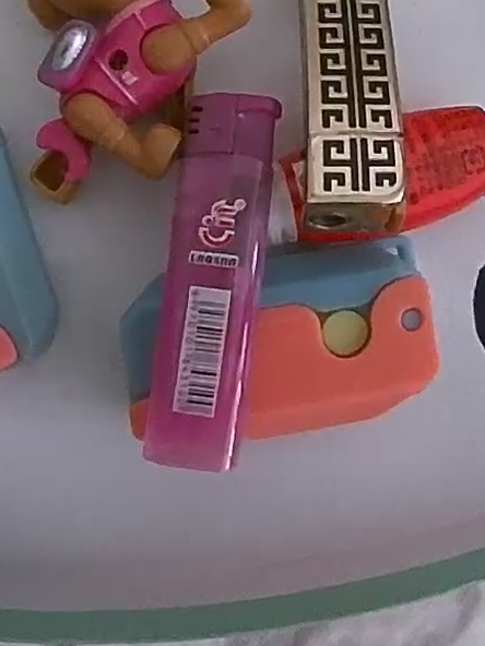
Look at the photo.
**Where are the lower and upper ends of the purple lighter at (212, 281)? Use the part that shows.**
(187, 468) and (234, 93)

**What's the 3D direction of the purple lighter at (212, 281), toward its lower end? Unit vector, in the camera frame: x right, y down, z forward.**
(-0.11, 0.99, 0.07)

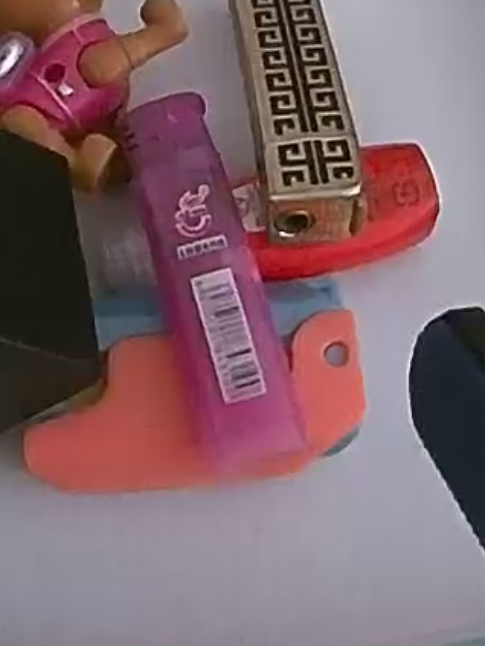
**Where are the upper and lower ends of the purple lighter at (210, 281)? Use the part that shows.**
(158, 98) and (259, 464)

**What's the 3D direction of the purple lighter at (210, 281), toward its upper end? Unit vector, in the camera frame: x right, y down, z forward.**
(-0.27, -0.94, 0.19)

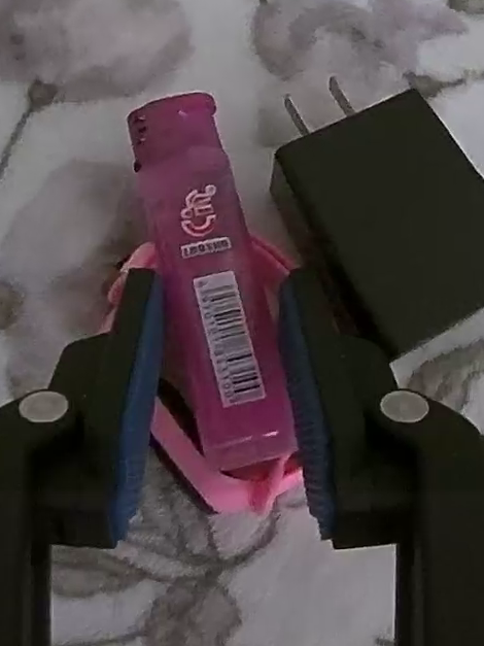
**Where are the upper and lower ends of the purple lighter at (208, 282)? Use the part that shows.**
(171, 96) and (247, 467)

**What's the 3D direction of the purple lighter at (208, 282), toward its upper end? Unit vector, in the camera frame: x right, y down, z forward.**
(-0.21, -0.97, 0.09)

